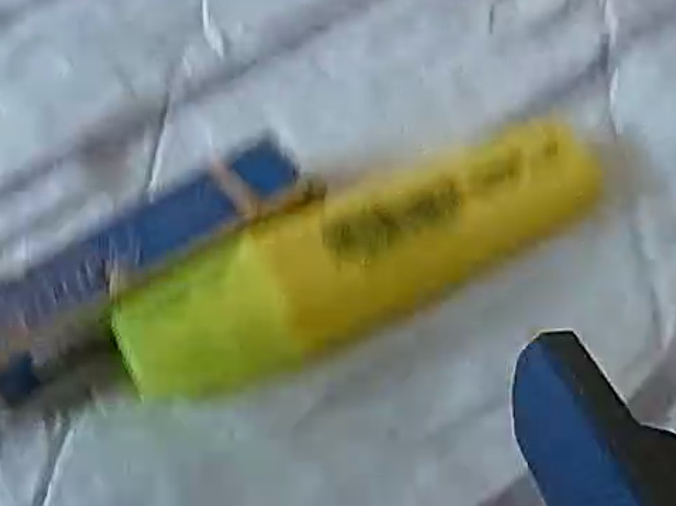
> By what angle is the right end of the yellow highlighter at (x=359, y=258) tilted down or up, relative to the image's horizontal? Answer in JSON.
{"direction": "up", "degrees": 26}
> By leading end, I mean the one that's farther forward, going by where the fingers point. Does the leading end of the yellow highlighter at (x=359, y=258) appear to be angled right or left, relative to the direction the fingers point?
Right.
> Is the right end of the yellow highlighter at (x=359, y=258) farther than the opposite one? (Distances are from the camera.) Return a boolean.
True
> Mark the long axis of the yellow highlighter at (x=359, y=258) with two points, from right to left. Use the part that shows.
(x=588, y=143) and (x=124, y=364)
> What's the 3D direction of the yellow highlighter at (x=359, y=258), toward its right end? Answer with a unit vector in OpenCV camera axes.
x=0.87, y=-0.41, z=0.27
